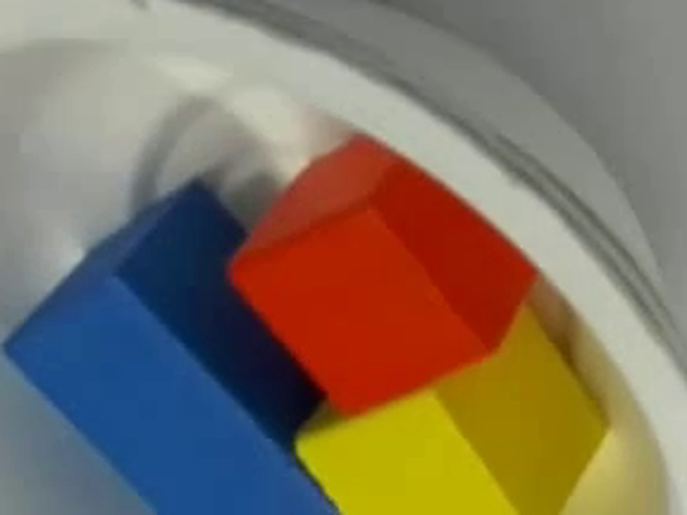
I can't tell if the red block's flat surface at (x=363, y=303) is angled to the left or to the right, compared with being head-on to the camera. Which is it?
Left

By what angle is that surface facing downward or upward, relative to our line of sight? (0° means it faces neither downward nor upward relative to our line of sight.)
35 degrees down

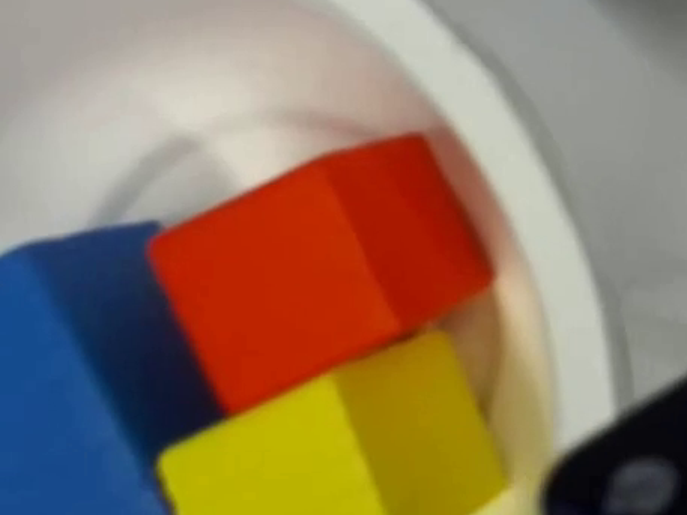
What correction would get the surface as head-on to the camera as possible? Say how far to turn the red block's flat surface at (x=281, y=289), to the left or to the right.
Turn it 35 degrees right

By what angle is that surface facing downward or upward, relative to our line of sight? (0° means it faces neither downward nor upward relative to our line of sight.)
15 degrees down

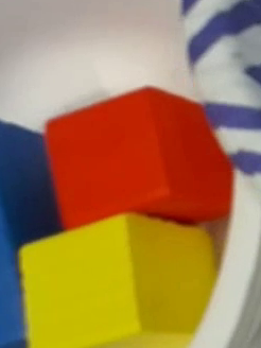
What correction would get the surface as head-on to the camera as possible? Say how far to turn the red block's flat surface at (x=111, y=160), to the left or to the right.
Turn it 44 degrees right

